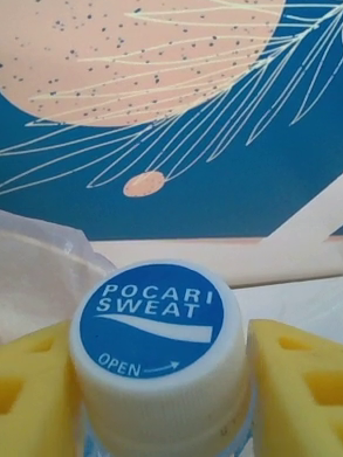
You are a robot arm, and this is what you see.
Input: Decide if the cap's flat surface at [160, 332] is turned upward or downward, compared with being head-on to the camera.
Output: Up.
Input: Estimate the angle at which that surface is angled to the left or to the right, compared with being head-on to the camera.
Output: Left by 7°.
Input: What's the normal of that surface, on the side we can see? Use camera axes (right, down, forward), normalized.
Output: x=-0.08, y=-0.78, z=-0.62
